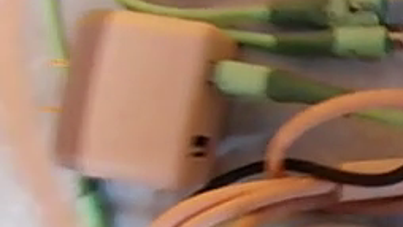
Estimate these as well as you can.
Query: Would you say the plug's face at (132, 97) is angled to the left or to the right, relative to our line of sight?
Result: Left
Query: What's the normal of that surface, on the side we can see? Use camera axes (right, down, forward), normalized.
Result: x=-0.36, y=-0.08, z=-0.93
